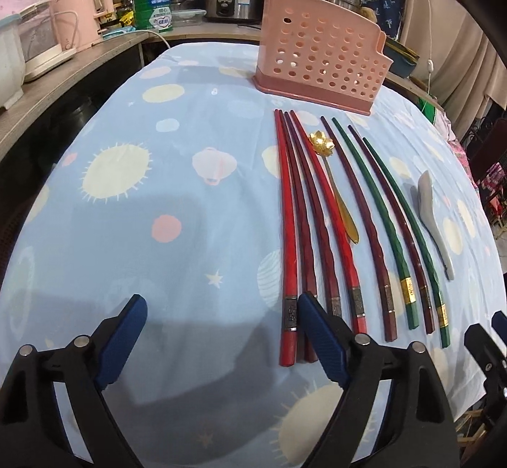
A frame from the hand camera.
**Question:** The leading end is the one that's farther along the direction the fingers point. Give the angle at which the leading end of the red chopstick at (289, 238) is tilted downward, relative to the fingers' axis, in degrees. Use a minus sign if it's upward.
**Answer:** -47

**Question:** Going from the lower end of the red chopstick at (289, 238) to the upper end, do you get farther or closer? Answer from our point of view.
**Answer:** farther

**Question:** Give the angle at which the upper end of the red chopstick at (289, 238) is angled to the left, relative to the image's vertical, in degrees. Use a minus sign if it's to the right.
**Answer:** 2

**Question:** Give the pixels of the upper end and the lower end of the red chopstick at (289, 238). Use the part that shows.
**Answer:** (276, 110) and (285, 366)

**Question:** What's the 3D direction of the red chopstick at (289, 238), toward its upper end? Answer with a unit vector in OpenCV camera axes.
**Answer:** [0.04, -0.88, 0.48]

